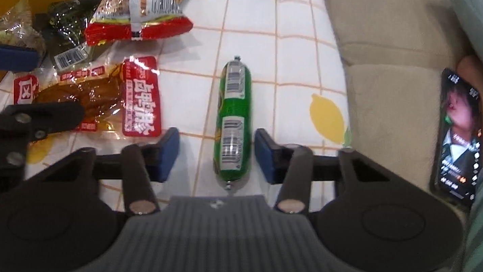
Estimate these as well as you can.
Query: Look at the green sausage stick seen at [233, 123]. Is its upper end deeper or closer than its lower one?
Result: Deeper.
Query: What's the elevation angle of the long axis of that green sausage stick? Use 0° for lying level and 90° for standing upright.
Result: 1 degree.
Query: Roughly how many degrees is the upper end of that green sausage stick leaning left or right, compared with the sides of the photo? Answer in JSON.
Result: {"direction": "right", "degrees": 3}
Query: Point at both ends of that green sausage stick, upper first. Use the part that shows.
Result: [237, 56] and [229, 189]
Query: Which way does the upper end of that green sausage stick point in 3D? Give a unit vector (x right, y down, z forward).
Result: (0.04, -0.95, 0.31)
